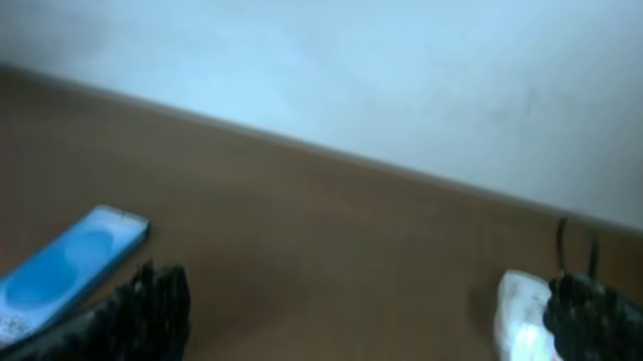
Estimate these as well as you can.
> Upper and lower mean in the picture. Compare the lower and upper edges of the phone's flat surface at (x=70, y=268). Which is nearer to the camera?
Lower.
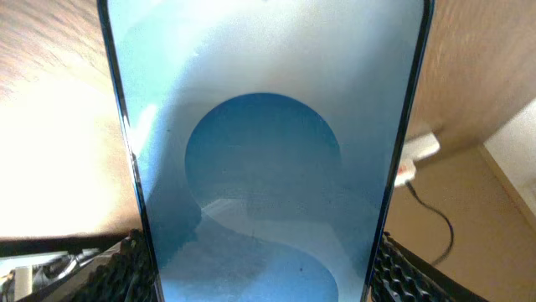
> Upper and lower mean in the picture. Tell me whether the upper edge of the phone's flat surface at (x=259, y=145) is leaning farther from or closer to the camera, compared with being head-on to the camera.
Closer.
